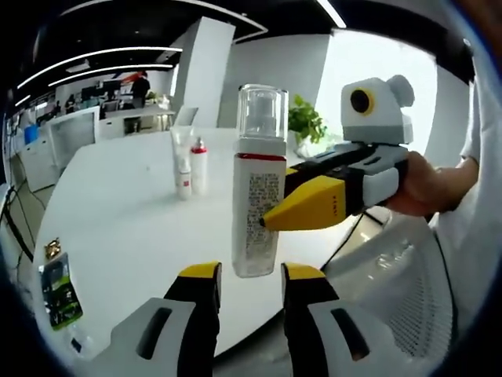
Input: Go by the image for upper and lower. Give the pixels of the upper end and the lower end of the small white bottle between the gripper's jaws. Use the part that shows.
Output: (265, 85) and (250, 277)
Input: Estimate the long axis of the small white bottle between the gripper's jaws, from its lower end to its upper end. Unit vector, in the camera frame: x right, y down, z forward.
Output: x=0.07, y=-0.98, z=-0.18
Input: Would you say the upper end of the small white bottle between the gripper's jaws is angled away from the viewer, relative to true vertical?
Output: yes
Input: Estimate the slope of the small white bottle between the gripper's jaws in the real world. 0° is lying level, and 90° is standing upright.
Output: 70 degrees
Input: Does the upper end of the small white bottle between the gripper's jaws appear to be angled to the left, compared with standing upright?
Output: yes
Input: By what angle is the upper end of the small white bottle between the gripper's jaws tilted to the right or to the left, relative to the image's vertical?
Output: 5 degrees right
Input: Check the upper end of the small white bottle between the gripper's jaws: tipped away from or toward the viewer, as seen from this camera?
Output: toward
